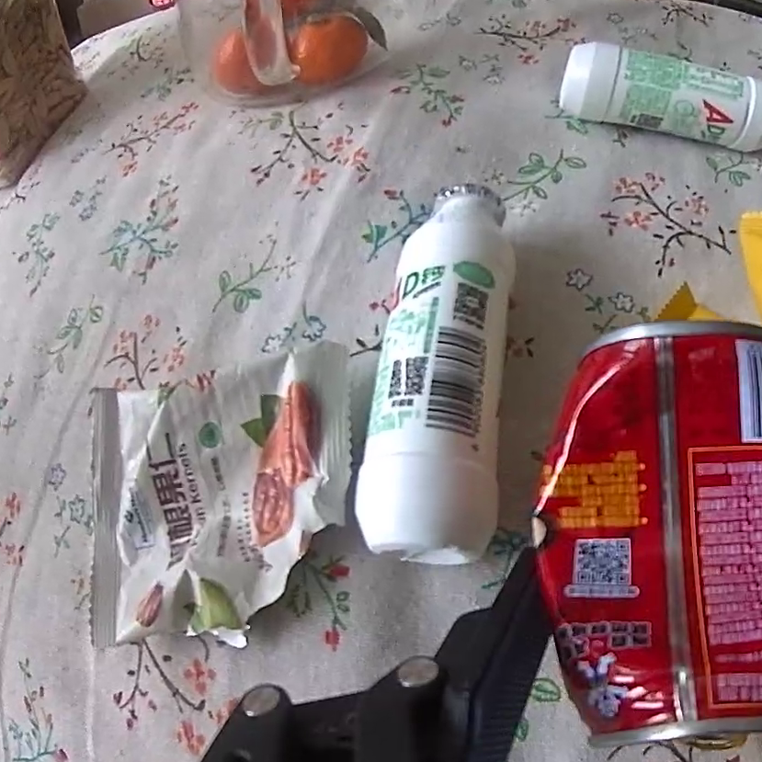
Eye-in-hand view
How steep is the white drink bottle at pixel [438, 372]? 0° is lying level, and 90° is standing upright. 1°.
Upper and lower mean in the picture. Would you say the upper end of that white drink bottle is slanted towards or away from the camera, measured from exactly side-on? Away from the camera.
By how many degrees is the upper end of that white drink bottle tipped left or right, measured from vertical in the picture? Right by 5°.
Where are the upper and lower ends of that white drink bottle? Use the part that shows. [465, 183] and [430, 563]
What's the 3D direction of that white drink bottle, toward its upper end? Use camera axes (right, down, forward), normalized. x=0.11, y=-0.90, z=0.42
